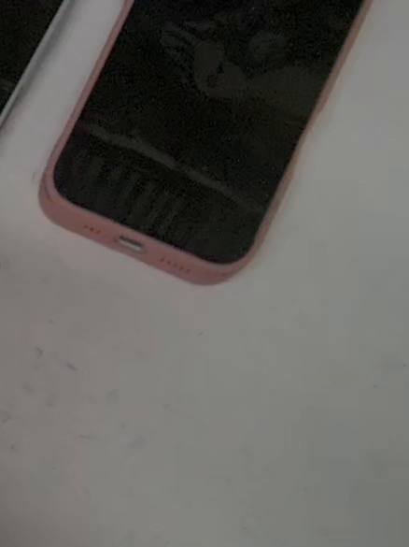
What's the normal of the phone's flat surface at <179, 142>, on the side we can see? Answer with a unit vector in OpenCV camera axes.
(0.43, -0.45, -0.78)
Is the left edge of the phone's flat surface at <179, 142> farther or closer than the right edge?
Closer
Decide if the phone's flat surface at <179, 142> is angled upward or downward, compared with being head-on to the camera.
Upward
